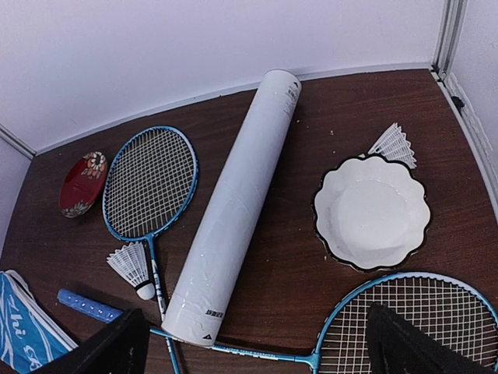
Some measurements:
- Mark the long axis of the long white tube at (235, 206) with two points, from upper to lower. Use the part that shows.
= (285, 71) and (186, 342)
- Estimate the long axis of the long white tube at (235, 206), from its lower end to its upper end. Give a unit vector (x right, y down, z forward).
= [0.31, -0.87, 0.37]
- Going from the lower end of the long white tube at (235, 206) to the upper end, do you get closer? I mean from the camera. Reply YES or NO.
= NO
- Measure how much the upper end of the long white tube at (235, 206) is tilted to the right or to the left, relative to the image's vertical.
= 20 degrees right
